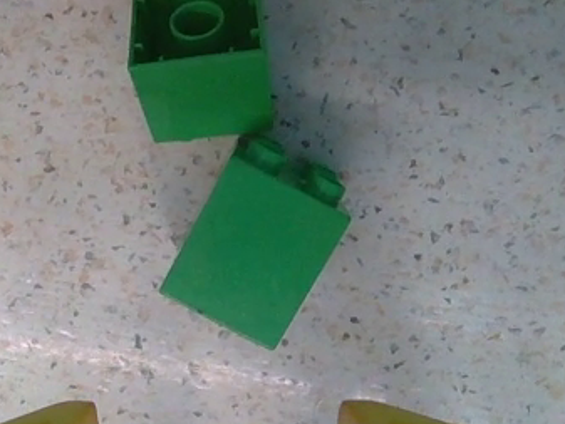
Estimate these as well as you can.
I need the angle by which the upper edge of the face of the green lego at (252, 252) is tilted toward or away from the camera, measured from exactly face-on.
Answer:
toward by 18°
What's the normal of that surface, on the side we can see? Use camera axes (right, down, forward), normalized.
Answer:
(0.03, 0.24, -0.97)
